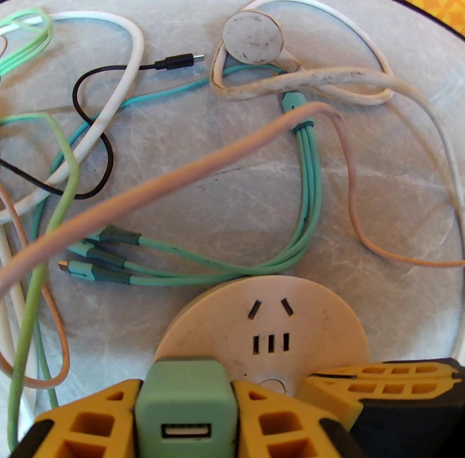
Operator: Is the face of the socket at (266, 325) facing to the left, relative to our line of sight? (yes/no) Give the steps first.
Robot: Normal (right, down, forward): x=0.15, y=-0.18, z=-0.97
Result: No.
